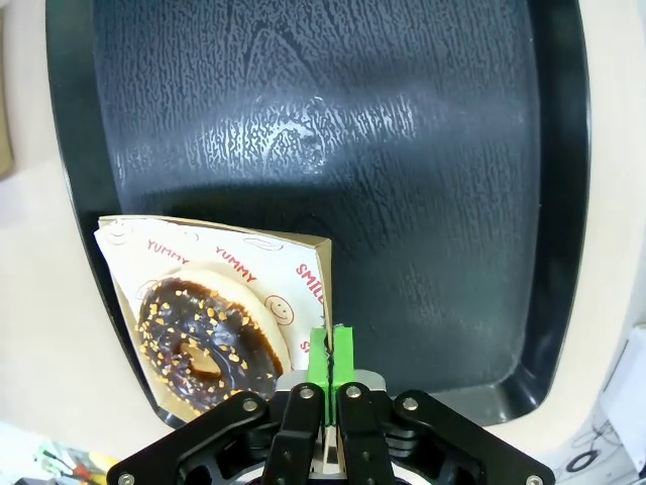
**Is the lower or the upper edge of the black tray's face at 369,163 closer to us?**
The upper edge.

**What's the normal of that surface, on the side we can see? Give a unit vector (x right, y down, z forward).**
[-0.07, 0.36, -0.93]

